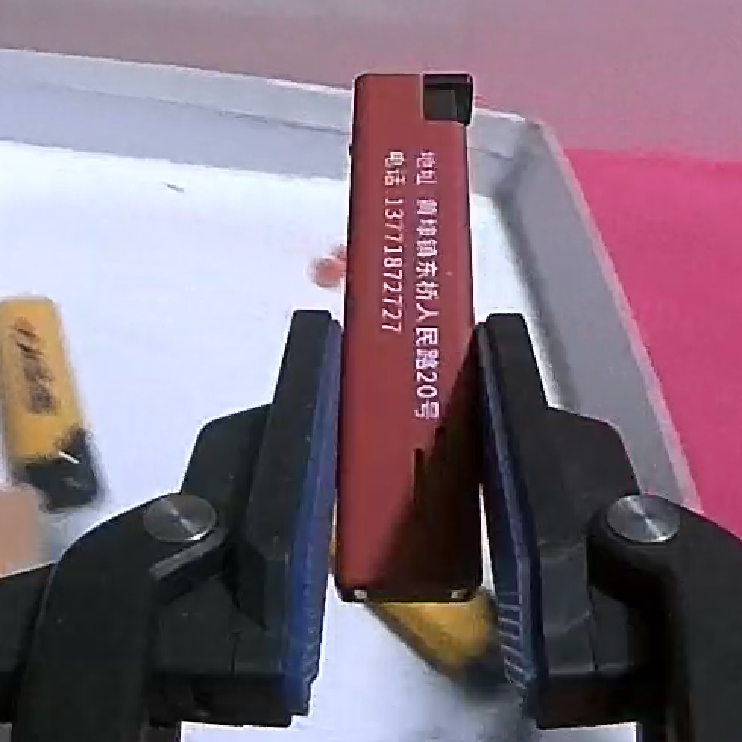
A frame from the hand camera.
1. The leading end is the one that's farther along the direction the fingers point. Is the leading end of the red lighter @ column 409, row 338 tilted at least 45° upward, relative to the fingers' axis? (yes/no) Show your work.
Ends: upper column 413, row 74; lower column 404, row 600
Axis, lower to upper (right, down, forward): x=0.04, y=-0.92, z=0.40
Fingers: x=0.02, y=-0.51, z=0.86
Result: no
